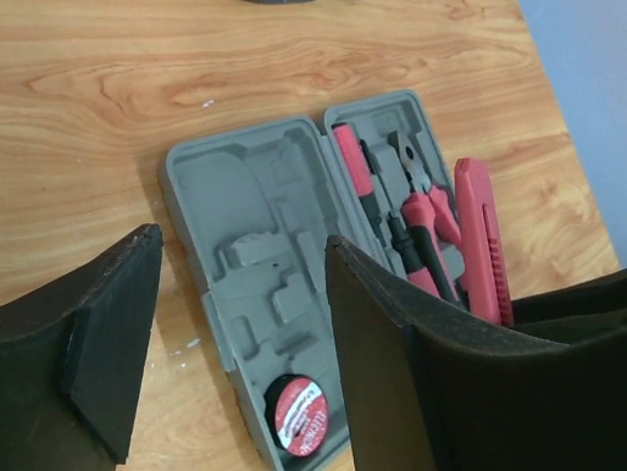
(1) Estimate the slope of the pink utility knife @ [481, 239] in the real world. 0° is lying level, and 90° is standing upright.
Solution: 14°
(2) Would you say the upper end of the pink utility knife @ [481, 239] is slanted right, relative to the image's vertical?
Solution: No
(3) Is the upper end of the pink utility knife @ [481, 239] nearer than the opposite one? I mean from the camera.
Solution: Yes
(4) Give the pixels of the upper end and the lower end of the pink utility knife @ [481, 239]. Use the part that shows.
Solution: [468, 158] and [494, 325]
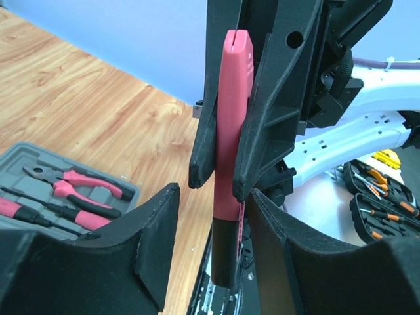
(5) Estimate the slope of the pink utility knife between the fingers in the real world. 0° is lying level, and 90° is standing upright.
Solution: 61°
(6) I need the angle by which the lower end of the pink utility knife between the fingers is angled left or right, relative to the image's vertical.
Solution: Left by 3°
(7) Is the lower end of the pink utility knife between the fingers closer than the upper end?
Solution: No
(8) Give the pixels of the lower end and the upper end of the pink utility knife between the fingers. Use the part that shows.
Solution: [221, 286] and [235, 30]
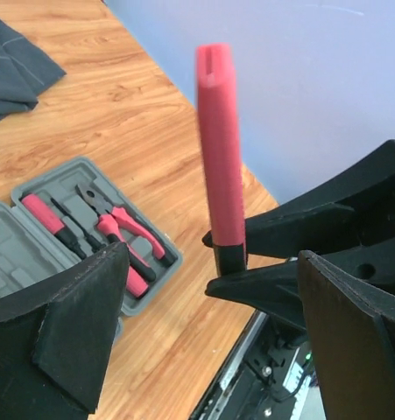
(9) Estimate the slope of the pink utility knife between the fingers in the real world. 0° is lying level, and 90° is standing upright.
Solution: 51°
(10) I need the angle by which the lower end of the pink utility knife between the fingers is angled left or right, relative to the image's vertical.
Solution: Right by 4°
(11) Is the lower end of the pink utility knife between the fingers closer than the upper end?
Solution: No
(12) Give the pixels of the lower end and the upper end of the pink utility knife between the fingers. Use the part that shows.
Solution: [230, 274] and [214, 44]
